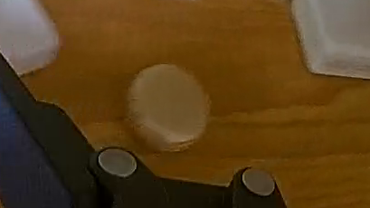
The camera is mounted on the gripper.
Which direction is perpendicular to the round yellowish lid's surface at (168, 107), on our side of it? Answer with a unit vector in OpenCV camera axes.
x=0.45, y=-0.50, z=-0.74
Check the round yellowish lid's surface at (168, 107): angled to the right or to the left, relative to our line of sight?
Right.
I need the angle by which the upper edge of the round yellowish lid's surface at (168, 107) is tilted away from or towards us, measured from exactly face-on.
Away by 33°.
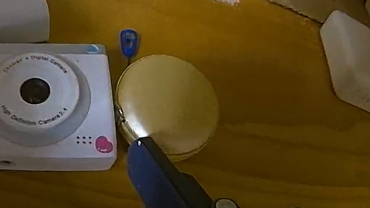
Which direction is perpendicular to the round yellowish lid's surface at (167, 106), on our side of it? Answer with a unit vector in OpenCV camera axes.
x=0.37, y=-0.44, z=-0.82
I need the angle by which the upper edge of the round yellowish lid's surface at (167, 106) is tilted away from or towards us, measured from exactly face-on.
Away by 27°.
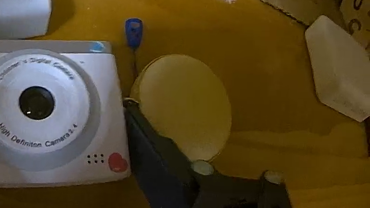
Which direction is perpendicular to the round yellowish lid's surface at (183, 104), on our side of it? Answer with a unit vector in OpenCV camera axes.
x=0.52, y=-0.35, z=-0.78
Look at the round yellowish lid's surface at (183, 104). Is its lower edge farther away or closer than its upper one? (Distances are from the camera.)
Closer.
